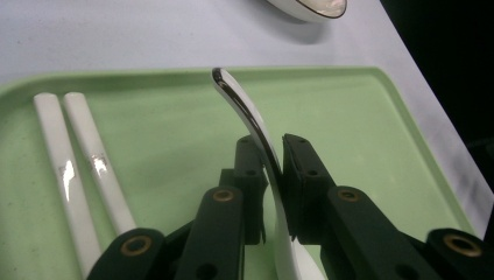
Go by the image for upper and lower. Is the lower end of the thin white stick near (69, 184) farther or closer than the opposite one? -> closer
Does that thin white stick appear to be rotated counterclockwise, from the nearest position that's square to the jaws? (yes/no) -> yes
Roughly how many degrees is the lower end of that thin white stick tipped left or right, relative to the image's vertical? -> right by 16 deg
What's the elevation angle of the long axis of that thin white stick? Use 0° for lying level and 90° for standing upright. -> 5 deg
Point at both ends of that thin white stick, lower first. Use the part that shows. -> (95, 273) and (44, 93)
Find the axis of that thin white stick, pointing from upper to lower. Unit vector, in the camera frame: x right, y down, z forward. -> [0.34, 0.94, -0.10]
